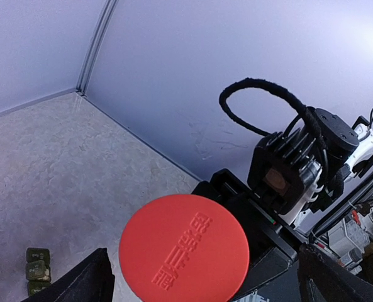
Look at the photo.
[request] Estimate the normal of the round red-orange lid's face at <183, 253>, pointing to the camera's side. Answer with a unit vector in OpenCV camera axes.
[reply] (0.05, -0.60, -0.80)
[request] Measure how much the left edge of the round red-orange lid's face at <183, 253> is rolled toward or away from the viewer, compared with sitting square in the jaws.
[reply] 7° toward
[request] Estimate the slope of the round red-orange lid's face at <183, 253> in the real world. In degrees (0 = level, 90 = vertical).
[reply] 29°
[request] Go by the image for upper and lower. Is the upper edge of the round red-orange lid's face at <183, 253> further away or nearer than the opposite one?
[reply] further away
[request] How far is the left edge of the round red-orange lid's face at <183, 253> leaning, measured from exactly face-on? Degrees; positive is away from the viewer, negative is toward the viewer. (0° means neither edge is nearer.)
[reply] -2
